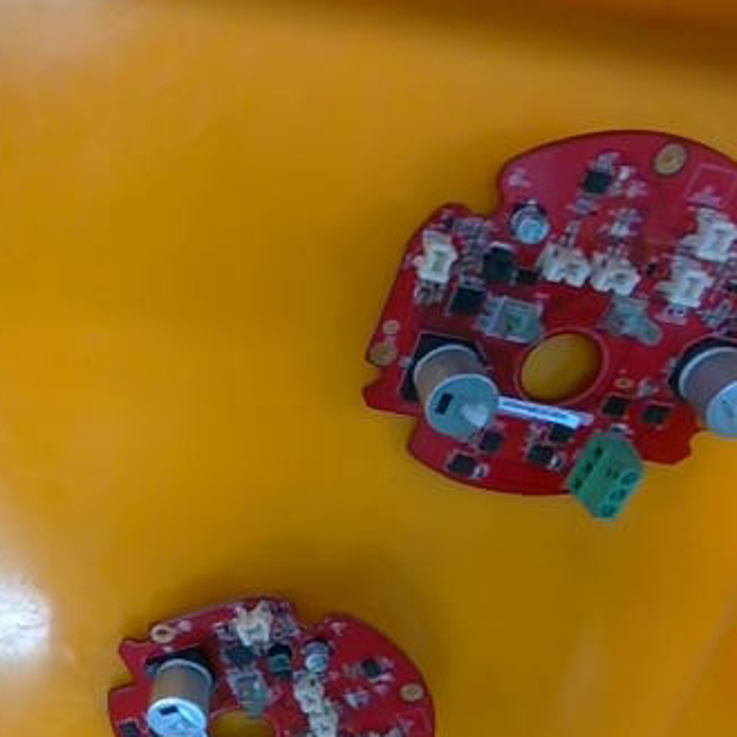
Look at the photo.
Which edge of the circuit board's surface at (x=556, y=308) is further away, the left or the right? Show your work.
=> Normal (right, down, forward): x=0.16, y=0.49, z=-0.86
Result: the right edge
